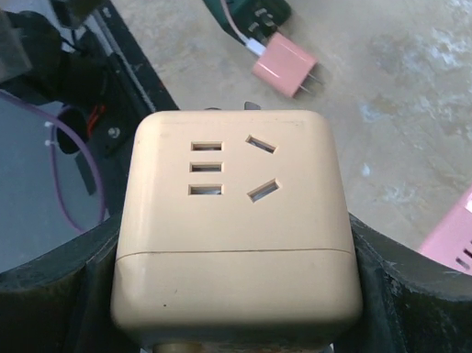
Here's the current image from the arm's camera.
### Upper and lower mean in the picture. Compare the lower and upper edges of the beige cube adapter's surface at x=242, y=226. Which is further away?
Upper.

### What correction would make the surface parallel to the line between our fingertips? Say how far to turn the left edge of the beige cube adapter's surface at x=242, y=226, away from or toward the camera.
Turn it away from the camera by 2 deg.

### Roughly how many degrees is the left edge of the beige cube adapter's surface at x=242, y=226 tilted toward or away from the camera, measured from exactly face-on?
Toward by 2 deg.

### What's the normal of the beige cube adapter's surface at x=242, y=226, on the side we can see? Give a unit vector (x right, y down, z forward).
[0.01, -0.48, -0.88]

